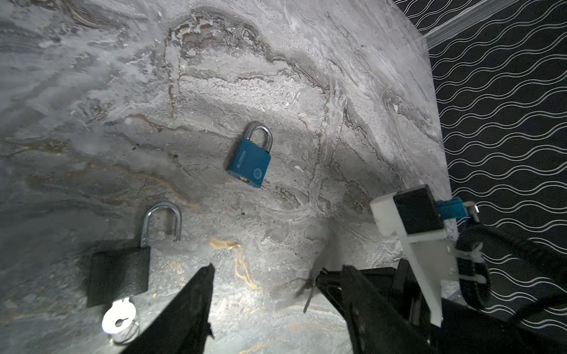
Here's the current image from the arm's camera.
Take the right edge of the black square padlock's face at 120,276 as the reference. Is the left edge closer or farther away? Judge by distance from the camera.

Closer

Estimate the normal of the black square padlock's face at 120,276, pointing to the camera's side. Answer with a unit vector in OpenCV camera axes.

[0.73, -0.07, -0.68]

